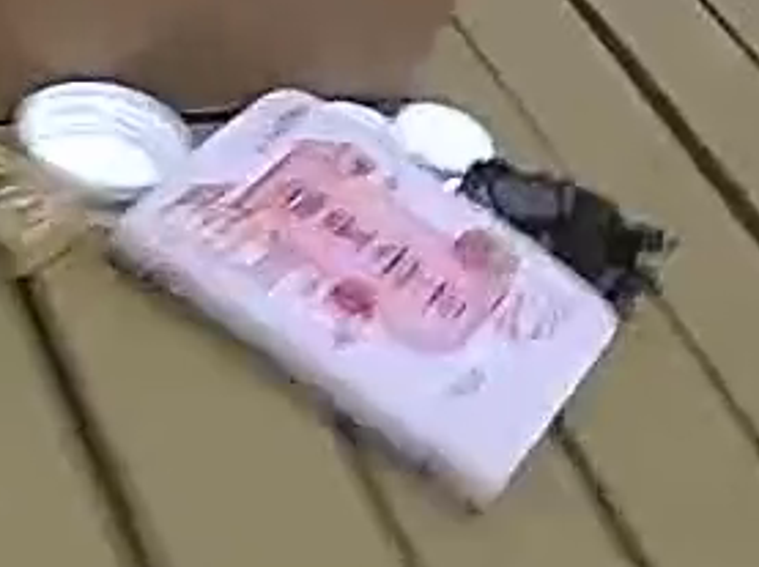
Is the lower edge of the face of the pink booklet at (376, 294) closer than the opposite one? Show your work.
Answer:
Normal (right, down, forward): (0.32, -0.64, -0.70)
Result: yes
